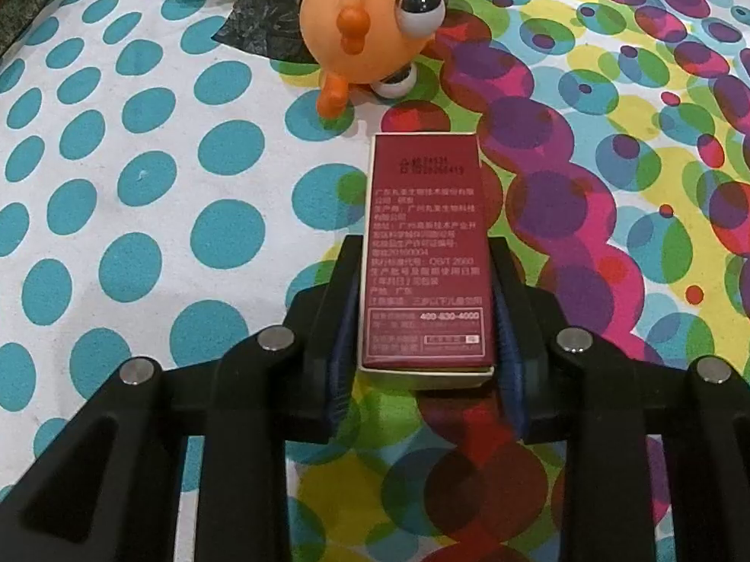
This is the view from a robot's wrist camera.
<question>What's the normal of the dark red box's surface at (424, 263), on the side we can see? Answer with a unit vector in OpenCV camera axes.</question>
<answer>(-0.10, -0.36, -0.93)</answer>
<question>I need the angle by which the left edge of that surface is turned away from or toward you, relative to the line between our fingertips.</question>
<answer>away from me by 1°</answer>
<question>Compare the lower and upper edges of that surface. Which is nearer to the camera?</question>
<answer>the lower edge</answer>
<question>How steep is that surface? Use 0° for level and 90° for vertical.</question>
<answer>2°</answer>
